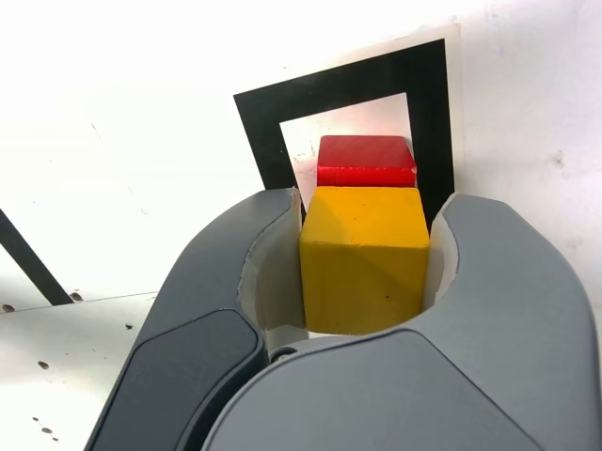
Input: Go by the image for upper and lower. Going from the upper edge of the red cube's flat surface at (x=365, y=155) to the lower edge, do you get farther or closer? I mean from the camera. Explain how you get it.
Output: Normal (right, down, forward): (-0.02, -0.85, -0.53)
Result: Closer
